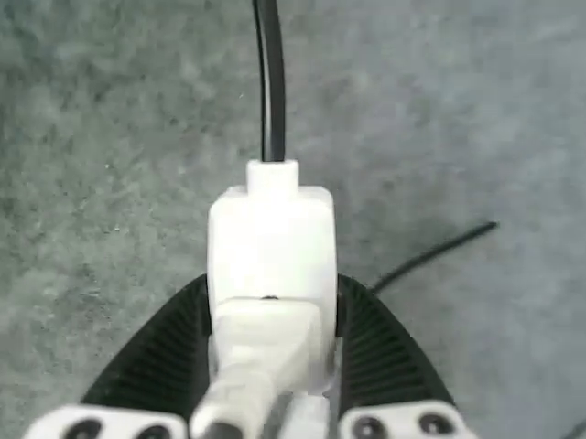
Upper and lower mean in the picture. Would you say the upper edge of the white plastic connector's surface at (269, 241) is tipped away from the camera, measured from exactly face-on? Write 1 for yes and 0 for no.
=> 0
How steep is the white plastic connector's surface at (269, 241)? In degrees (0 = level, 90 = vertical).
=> 14°.
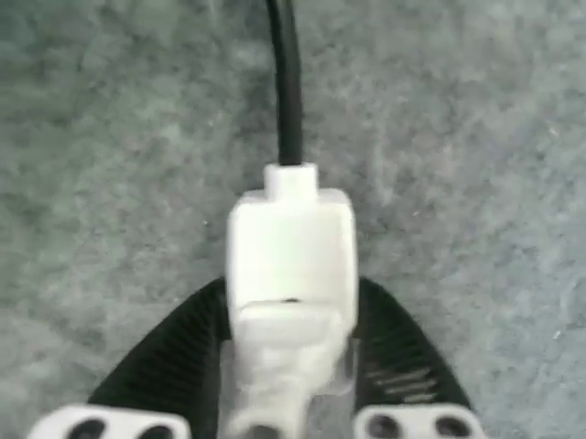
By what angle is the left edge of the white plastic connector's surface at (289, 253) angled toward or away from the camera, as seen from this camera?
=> 3° away.
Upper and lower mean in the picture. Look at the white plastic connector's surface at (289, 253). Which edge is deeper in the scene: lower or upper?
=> Lower.
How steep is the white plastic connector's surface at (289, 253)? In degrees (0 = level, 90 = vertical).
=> 10°.
